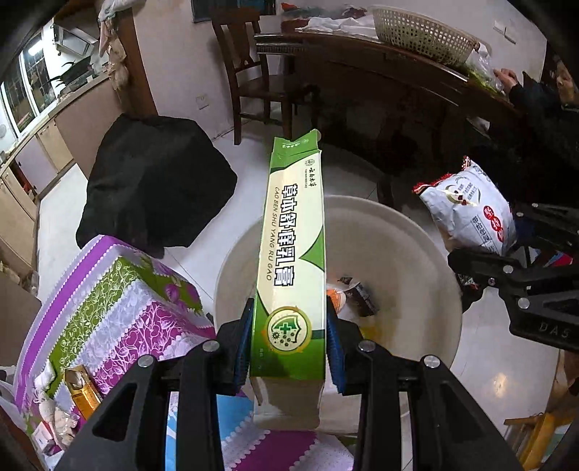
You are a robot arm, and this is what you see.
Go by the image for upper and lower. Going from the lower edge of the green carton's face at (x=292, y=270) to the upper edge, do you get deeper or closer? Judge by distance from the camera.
Deeper.
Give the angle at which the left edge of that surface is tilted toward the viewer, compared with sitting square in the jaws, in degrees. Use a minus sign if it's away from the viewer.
-9
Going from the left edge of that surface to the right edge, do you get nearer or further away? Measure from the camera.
Nearer.
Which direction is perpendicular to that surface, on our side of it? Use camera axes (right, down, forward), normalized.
x=-0.15, y=-0.48, z=-0.86
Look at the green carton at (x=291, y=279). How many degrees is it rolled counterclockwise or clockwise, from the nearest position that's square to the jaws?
Clockwise by 2 degrees.
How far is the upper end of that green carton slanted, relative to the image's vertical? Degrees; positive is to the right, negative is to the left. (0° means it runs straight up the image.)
2
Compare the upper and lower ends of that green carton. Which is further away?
The upper end.
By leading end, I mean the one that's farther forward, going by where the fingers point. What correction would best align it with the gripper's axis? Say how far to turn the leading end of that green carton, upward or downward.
Turn it downward by 49 degrees.
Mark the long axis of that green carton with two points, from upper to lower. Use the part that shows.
(x=295, y=128) and (x=286, y=428)
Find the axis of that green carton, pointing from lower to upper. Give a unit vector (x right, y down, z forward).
x=0.03, y=-0.88, z=0.47
